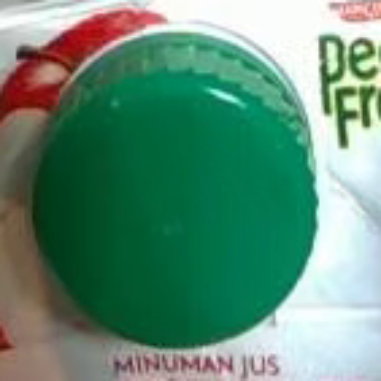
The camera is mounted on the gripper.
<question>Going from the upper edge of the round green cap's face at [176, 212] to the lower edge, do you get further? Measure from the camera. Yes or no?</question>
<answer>yes</answer>
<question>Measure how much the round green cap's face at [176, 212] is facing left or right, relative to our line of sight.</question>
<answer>right by 1°</answer>
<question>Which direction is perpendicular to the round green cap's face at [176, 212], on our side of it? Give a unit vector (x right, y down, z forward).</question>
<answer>[0.03, 0.24, -0.97]</answer>
